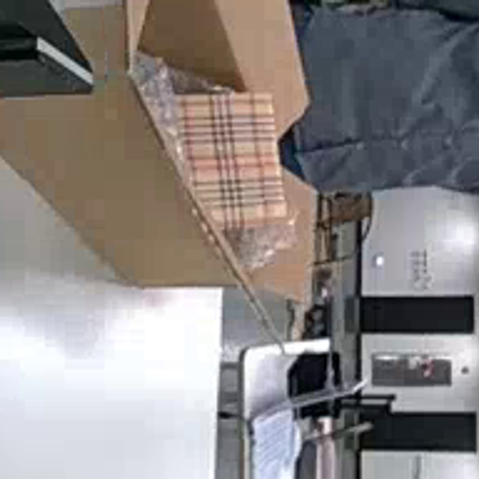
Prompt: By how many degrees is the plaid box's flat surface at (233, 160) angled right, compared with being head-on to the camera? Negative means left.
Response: 6

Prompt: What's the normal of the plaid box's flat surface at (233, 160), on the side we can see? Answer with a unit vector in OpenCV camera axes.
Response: [0.11, -0.04, -0.99]

